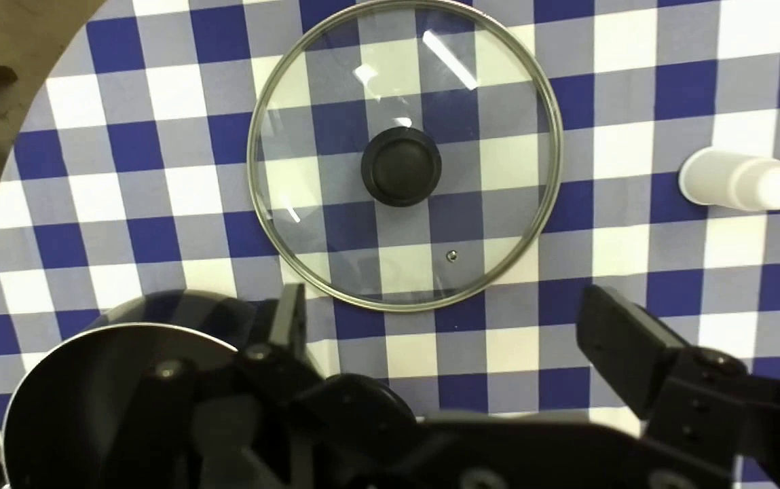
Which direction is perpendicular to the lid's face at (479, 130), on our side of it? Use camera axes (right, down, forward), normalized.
(-0.01, 0.23, -0.97)

